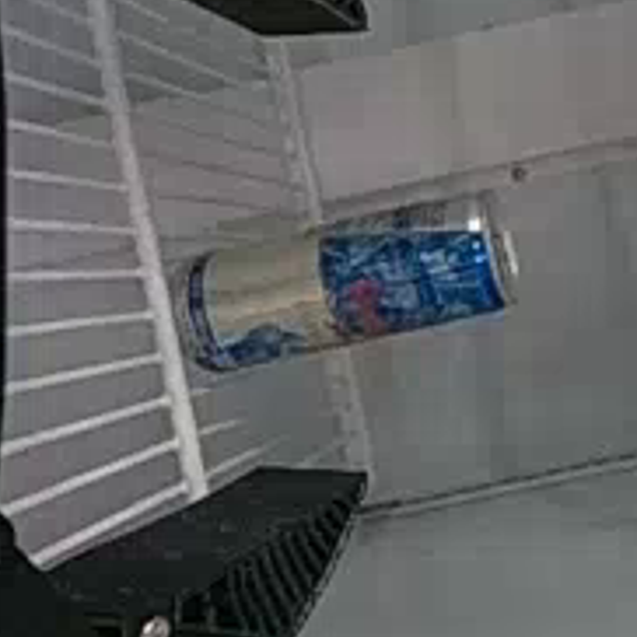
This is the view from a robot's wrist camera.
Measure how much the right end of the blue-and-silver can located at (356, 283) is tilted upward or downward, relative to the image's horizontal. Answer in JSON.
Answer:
{"direction": "up", "degrees": 14}
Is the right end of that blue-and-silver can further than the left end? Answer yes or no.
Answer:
No.
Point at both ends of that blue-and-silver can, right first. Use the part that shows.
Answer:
(510, 244) and (180, 328)
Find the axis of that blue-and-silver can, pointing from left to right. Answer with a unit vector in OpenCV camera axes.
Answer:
(0.88, -0.23, -0.41)
